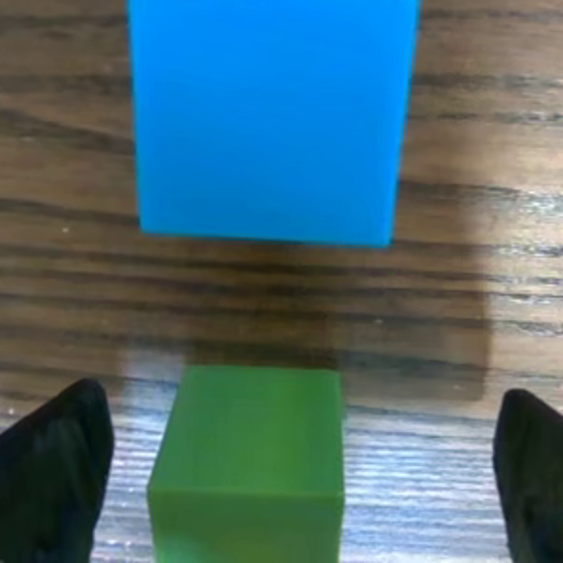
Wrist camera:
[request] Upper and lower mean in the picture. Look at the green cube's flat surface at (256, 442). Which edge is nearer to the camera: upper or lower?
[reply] the lower edge
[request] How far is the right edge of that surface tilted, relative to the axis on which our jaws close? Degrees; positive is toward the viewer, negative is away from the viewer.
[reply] -5
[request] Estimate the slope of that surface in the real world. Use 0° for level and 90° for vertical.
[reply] 87 degrees
